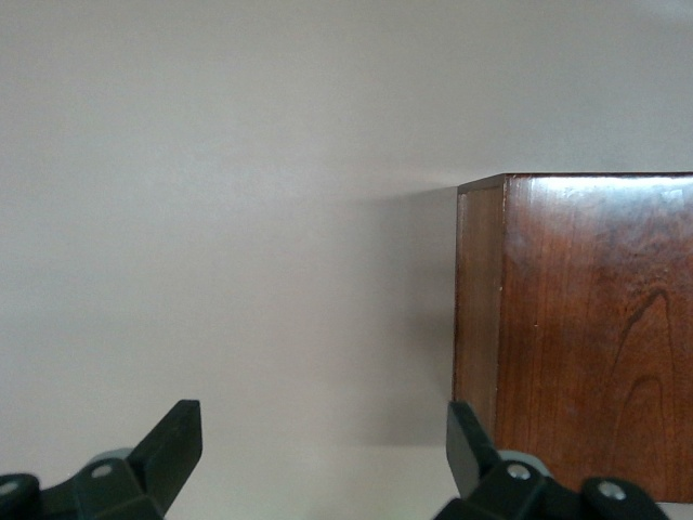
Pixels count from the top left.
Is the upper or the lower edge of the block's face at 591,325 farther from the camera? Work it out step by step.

Normal (right, down, forward): x=-0.05, y=0.11, z=-0.99
Result: lower

